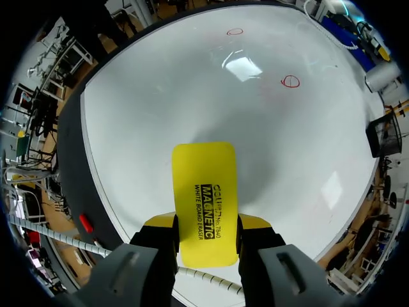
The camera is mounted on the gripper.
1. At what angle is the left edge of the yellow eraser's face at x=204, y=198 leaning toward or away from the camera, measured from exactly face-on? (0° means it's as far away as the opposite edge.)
0 deg
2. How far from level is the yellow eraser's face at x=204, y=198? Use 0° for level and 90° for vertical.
7 deg
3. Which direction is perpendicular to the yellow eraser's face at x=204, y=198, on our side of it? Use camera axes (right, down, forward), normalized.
[0.01, -0.18, -0.98]
